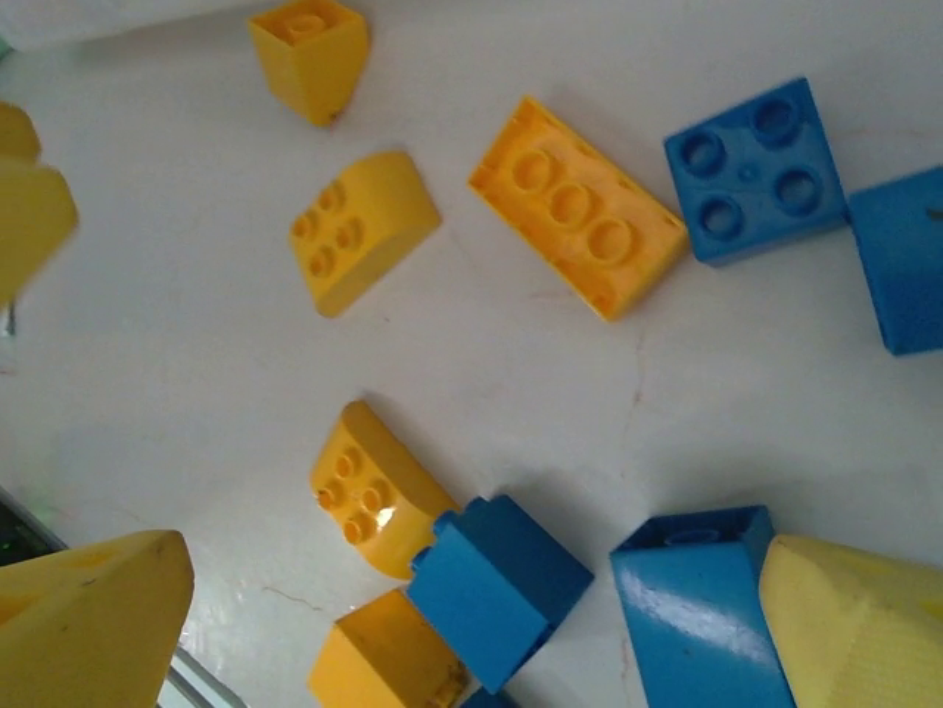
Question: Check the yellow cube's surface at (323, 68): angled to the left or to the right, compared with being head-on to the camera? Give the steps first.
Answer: Normal (right, down, forward): x=0.66, y=0.59, z=-0.47
Result: right

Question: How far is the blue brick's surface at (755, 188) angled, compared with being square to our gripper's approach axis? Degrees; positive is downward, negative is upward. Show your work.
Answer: Normal (right, down, forward): x=-0.54, y=0.05, z=-0.84
Fingers: x=0.01, y=-0.45, z=0.89
Result: -23

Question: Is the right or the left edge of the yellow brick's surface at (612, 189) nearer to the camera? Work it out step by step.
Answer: Normal (right, down, forward): x=-0.54, y=0.00, z=-0.84
Result: right

